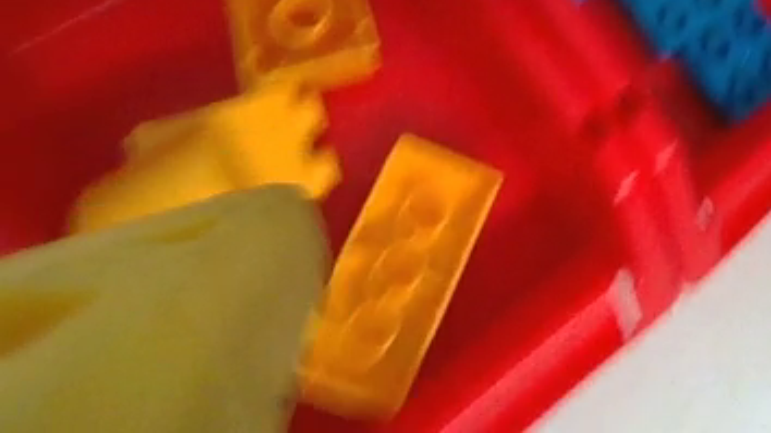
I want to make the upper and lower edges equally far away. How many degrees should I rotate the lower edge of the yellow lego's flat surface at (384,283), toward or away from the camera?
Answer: turn it away from the camera by 1 deg
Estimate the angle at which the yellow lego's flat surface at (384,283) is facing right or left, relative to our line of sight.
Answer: left by 1 deg
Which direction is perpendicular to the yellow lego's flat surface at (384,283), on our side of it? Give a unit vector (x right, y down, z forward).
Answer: (-0.01, -0.08, -1.00)
